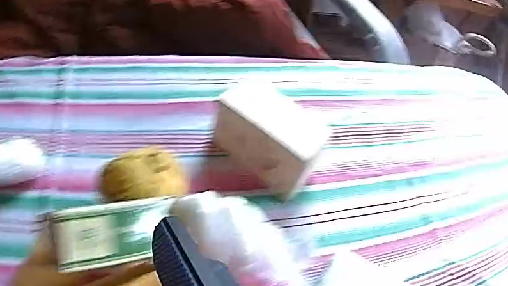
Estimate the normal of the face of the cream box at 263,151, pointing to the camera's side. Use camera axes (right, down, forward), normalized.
[-0.54, 0.42, -0.73]
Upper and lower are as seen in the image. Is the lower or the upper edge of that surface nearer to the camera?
the upper edge
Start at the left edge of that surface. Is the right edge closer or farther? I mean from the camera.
closer
